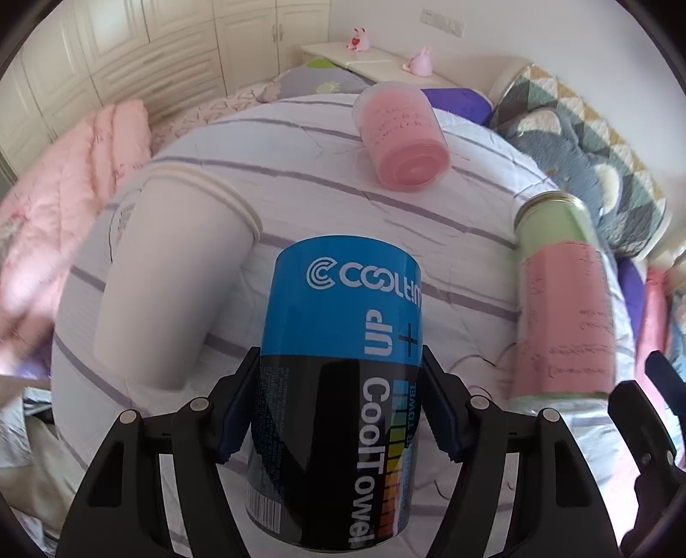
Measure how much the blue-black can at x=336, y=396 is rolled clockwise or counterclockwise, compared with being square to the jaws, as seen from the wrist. 4 degrees clockwise
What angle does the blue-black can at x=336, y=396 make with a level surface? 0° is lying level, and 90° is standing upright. 4 degrees
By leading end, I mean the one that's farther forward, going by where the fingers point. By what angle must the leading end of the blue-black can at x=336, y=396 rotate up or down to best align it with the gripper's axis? turn it 54 degrees down
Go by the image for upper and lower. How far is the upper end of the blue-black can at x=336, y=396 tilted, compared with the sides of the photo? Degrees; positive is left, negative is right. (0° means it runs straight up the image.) -4
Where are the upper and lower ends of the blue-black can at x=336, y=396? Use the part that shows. x=346, y=235 and x=325, y=551
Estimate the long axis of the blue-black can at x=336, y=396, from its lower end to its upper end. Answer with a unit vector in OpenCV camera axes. x=0.05, y=-0.93, z=0.37
